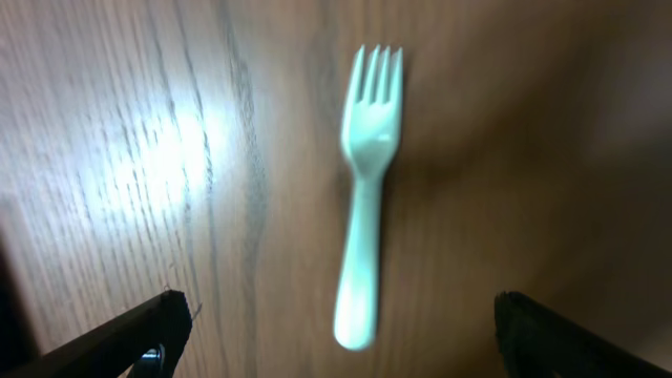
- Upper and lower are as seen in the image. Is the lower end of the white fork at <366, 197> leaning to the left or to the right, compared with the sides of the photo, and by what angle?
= 4° left
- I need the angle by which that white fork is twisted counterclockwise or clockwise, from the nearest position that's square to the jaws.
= 2° CW
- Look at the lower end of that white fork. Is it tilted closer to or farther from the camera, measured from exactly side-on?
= Farther
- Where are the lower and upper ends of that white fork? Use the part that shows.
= <354, 350> and <377, 46>
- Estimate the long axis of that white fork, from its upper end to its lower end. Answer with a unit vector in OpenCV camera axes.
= (-0.05, 0.96, 0.28)
